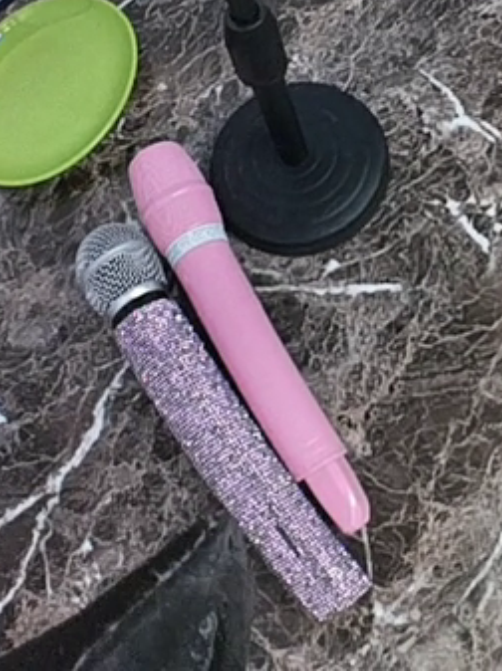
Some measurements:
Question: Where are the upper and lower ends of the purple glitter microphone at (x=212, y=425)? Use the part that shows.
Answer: (x=100, y=227) and (x=346, y=608)

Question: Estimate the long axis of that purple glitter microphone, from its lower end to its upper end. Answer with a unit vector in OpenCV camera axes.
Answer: (-0.53, -0.81, 0.26)

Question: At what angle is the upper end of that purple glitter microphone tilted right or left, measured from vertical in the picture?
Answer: left by 33°

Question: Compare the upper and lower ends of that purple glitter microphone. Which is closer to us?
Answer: the lower end

